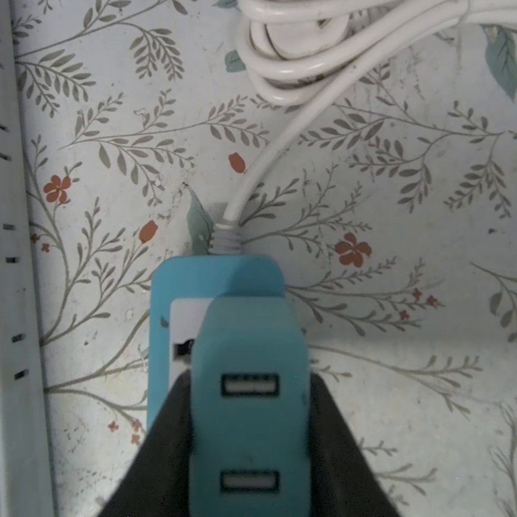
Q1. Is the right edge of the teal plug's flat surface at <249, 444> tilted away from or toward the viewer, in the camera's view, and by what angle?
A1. 0 degrees

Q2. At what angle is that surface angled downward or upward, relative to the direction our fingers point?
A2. upward by 31 degrees

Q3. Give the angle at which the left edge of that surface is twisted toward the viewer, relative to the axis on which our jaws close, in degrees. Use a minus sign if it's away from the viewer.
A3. 0

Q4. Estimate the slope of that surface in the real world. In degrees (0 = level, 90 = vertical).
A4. 6 degrees

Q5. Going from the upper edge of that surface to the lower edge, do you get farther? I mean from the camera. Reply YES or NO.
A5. YES

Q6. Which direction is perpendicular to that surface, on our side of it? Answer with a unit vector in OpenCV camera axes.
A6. [0.02, 0.10, -0.99]

